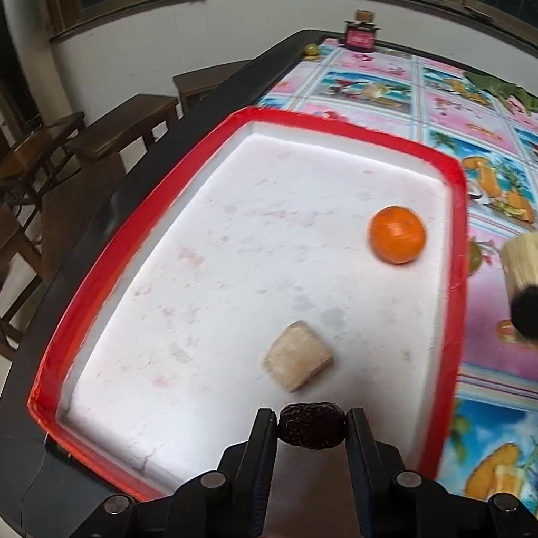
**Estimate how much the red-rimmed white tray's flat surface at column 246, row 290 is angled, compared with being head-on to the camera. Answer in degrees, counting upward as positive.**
33

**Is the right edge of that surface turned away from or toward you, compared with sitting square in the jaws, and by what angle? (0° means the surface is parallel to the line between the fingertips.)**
2° away

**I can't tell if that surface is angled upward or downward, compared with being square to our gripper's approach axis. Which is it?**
up

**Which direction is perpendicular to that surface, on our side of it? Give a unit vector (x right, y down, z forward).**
(-0.05, -0.60, -0.80)

